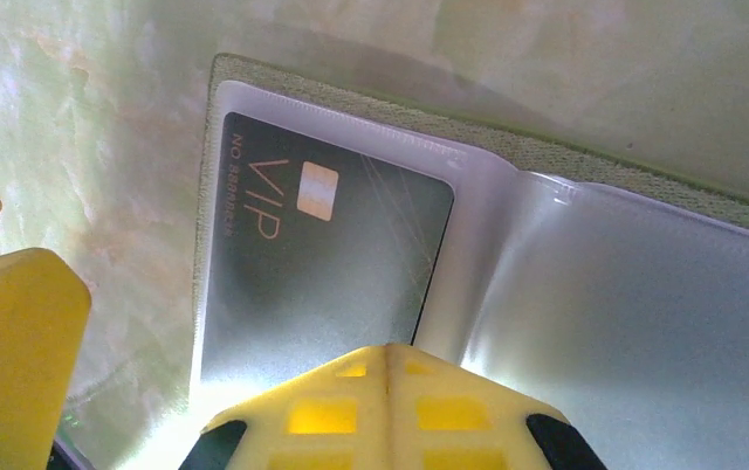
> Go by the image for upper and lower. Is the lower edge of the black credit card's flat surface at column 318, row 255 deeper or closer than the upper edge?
deeper
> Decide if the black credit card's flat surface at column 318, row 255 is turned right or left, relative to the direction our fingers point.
left
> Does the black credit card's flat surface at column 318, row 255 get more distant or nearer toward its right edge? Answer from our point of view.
nearer
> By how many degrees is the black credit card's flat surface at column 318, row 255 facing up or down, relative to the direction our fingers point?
up by 13°
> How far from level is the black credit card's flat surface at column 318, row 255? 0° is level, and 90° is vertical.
7°
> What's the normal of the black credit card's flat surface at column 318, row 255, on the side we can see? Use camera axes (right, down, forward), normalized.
x=-0.44, y=0.29, z=-0.85
